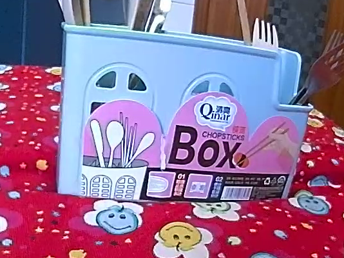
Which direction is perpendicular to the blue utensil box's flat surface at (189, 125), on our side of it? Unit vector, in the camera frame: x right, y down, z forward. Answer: x=0.29, y=0.31, z=-0.91
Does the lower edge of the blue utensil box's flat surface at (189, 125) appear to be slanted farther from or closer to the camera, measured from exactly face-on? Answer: farther
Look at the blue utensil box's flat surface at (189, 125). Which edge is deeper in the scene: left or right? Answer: right
